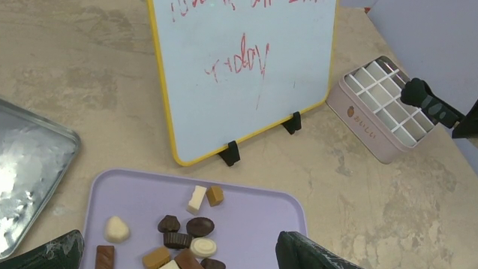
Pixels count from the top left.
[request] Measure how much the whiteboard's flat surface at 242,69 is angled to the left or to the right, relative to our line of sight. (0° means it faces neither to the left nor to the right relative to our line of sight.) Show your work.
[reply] Normal (right, down, forward): x=0.69, y=0.27, z=-0.67
Result: 45 degrees to the right
